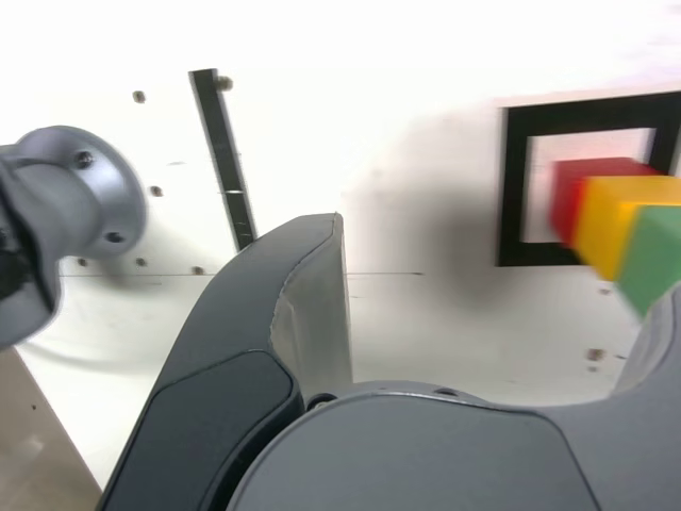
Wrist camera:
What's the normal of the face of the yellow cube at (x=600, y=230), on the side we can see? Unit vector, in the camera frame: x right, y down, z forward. x=-0.99, y=0.06, z=0.13
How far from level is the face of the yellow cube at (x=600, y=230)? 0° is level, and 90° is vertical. 85 degrees
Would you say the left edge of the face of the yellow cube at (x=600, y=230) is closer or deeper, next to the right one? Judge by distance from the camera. deeper
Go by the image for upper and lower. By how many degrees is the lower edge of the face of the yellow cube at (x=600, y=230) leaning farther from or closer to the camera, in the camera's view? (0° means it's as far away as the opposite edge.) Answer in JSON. {"direction": "farther", "degrees": 6}
